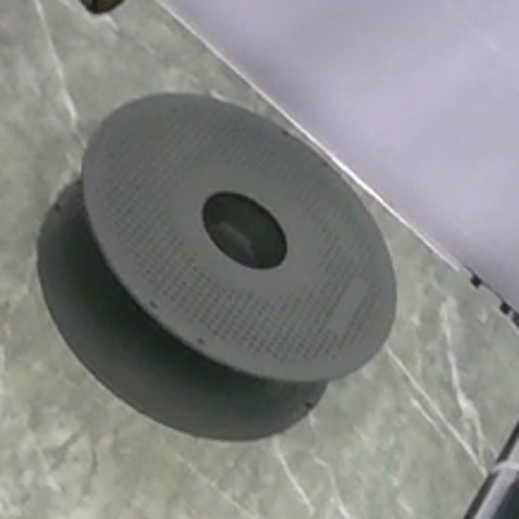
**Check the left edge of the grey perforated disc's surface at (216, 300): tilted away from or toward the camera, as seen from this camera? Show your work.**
Normal (right, down, forward): (0.52, -0.60, -0.62)
Result: Toward.

